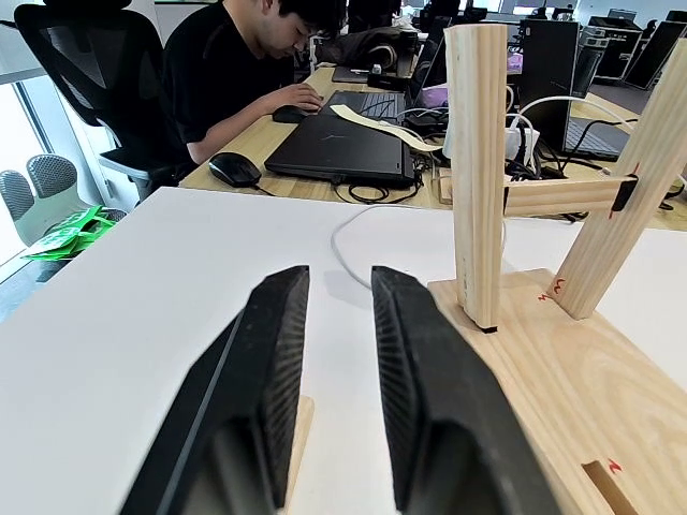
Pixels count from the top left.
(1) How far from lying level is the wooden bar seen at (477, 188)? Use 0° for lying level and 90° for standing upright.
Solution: 74°
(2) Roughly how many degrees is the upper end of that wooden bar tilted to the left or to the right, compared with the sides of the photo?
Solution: 0°
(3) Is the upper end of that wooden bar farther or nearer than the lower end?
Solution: Nearer
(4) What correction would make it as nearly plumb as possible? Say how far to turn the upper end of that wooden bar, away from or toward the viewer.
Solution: Turn it toward the viewer by 4°
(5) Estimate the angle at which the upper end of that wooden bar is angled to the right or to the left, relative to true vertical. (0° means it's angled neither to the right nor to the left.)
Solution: To the left by 16°
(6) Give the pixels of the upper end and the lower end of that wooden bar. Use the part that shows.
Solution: (476, 20) and (478, 329)
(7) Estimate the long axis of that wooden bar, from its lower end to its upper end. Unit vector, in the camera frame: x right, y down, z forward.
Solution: x=-0.20, y=-0.87, z=-0.44
